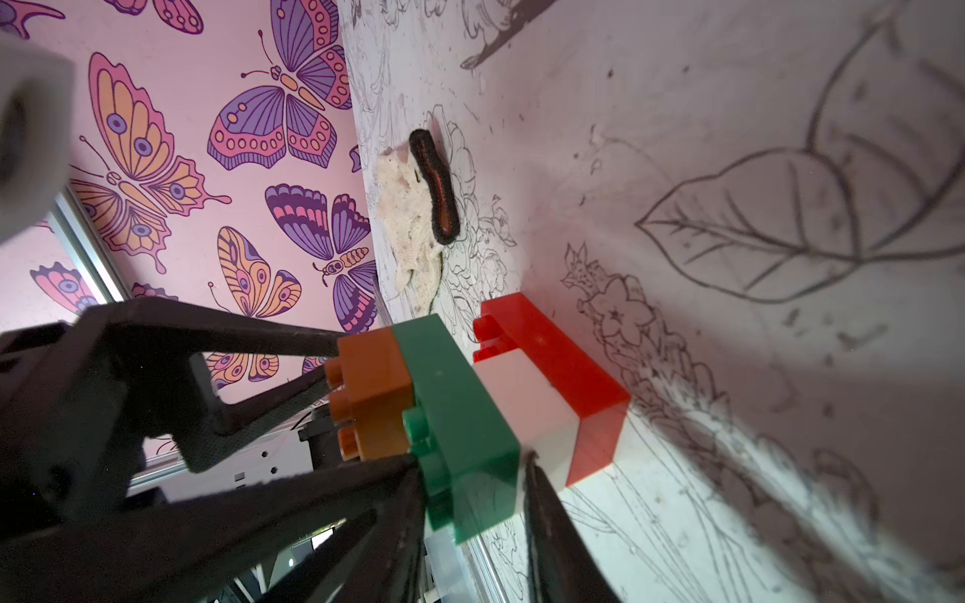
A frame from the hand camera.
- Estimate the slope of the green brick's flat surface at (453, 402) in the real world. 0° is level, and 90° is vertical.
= 89 deg.
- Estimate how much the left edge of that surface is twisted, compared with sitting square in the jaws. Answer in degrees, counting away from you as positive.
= 0
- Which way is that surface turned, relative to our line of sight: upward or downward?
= Up.
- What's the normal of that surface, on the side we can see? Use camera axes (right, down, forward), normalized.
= [0.02, -0.84, -0.55]
